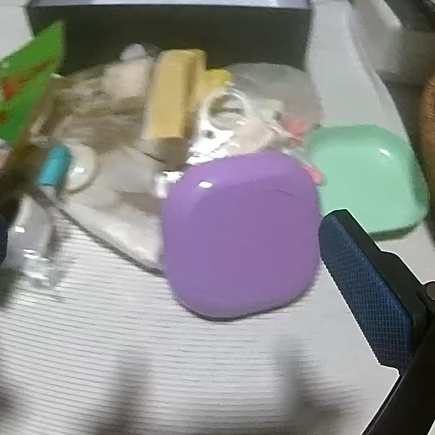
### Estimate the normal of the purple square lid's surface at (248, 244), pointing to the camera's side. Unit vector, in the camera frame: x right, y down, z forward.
[0.13, 0.19, -0.97]

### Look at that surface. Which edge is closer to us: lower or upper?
the upper edge

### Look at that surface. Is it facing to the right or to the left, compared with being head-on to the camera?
to the right

